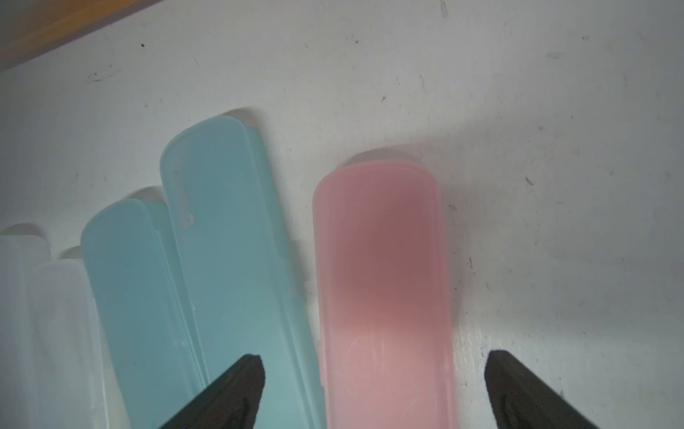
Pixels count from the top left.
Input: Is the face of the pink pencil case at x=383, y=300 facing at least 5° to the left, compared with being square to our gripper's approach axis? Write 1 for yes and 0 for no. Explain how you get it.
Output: Normal (right, down, forward): [-0.26, 0.02, -0.97]
Fingers: [0.04, -0.43, 0.90]
Result: 1
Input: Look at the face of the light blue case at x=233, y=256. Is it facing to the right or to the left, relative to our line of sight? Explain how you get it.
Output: Normal (right, down, forward): [-0.24, -0.03, -0.97]
Result: Left.
